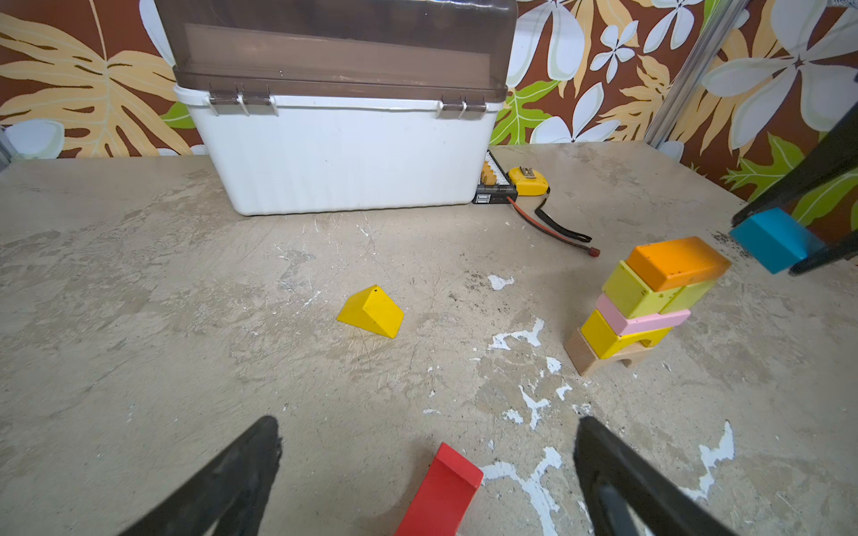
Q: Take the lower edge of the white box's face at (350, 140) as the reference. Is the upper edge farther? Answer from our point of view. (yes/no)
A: No
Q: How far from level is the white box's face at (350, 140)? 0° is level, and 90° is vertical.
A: 85 degrees
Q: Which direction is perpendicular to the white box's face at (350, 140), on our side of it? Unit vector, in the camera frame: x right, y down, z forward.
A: (0.23, 0.75, -0.62)
